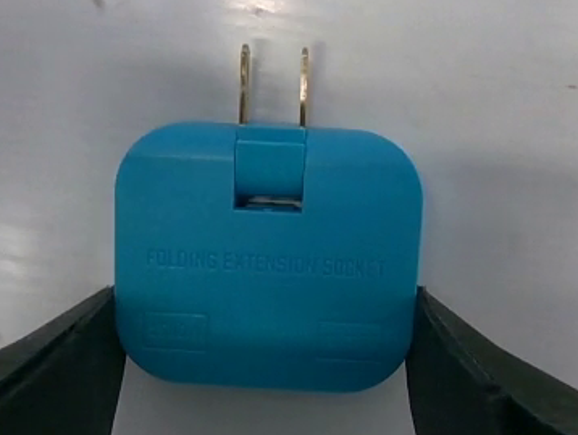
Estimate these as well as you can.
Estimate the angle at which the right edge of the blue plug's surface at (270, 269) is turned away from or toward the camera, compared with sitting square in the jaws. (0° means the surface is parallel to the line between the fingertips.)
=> 0°.
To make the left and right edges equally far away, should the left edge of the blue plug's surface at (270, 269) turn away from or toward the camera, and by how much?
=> Turn it toward the camera by 3°.
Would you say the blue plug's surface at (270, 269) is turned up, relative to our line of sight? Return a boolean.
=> False
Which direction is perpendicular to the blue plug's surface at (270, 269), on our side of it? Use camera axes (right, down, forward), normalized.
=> (-0.02, 0.09, -1.00)
